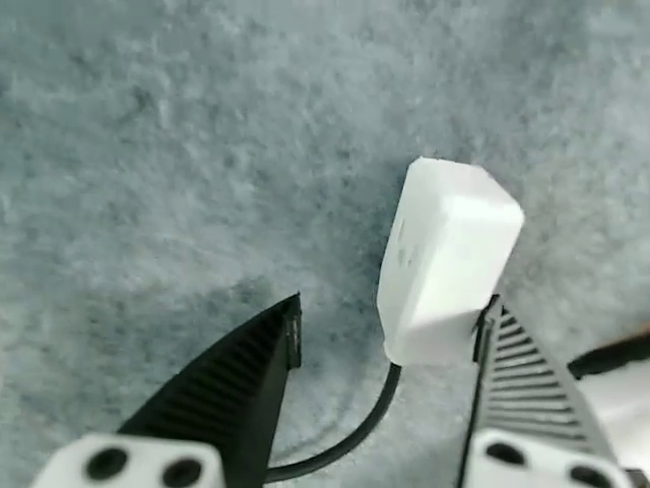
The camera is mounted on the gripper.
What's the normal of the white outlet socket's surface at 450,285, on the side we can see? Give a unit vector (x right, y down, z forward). (0.06, 0.53, -0.85)
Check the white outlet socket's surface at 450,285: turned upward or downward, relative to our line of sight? down
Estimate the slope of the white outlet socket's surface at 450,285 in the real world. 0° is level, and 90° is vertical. 2 degrees
